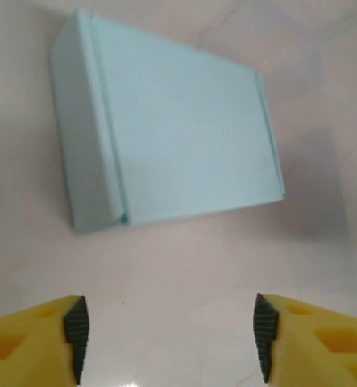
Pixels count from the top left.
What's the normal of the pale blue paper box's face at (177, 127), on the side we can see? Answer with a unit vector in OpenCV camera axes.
x=0.68, y=-0.19, z=-0.71
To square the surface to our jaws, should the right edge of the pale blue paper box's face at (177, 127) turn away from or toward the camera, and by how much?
turn it 42 degrees toward the camera
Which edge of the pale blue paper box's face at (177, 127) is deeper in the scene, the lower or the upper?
upper
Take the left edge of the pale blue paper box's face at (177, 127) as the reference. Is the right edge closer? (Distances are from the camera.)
nope
